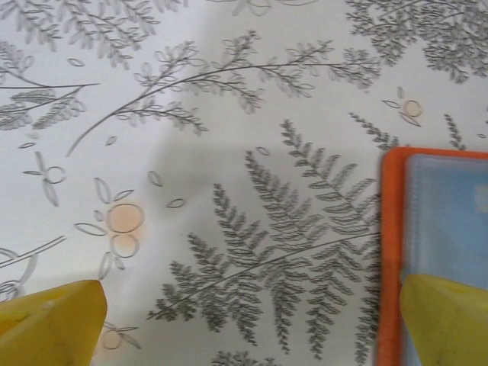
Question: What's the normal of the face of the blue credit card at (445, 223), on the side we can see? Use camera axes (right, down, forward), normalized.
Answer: (0.00, -0.08, -1.00)

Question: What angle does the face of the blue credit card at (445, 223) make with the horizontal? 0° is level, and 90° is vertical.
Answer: 5 degrees

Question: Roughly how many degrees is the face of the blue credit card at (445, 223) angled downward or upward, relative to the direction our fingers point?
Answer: up by 31 degrees

